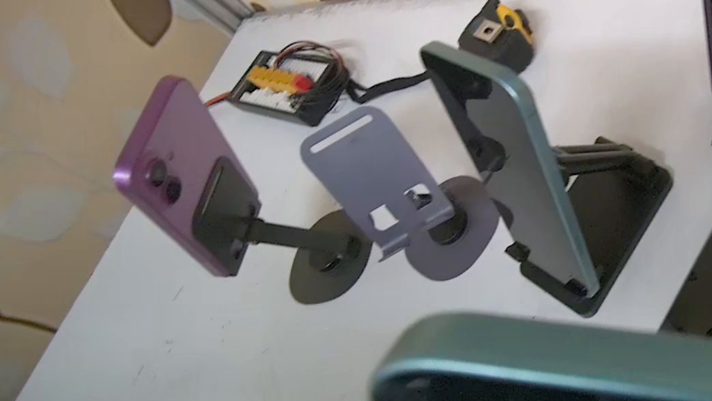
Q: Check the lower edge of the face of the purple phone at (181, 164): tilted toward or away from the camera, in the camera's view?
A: Away
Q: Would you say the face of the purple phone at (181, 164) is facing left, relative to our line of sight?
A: Nope
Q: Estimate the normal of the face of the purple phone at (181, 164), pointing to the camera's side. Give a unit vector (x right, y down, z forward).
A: (0.97, 0.12, -0.19)
